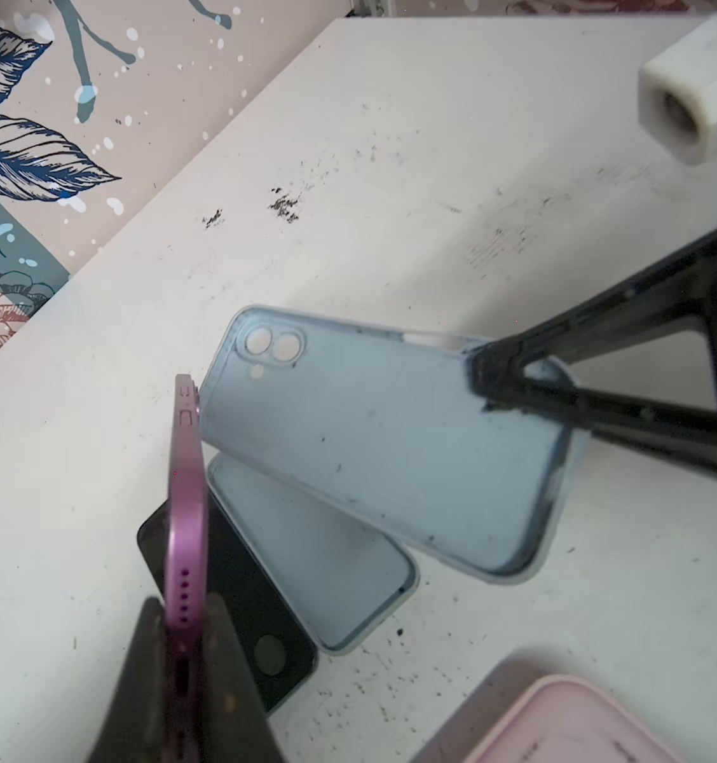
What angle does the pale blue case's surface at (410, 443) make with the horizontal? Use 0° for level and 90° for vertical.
8 degrees
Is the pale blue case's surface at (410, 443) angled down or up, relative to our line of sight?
up
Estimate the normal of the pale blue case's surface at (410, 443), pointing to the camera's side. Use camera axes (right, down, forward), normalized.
(-0.16, -0.37, -0.91)
